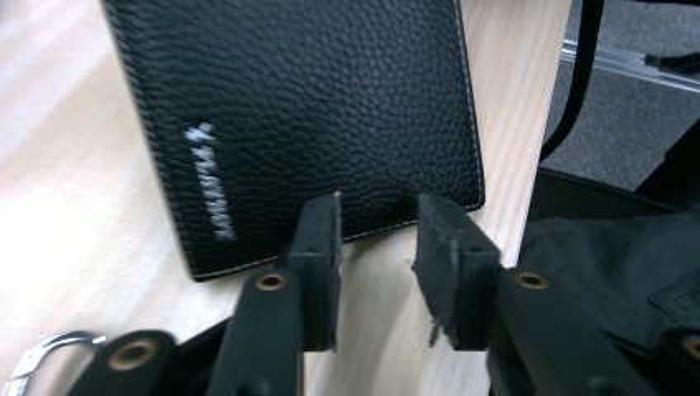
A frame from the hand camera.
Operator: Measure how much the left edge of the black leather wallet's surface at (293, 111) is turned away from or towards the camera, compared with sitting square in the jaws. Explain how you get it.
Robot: Normal (right, down, forward): [0.27, 0.11, -0.96]
Line between the fingertips: [1.00, 0.00, 0.00]
Result: towards the camera by 15°
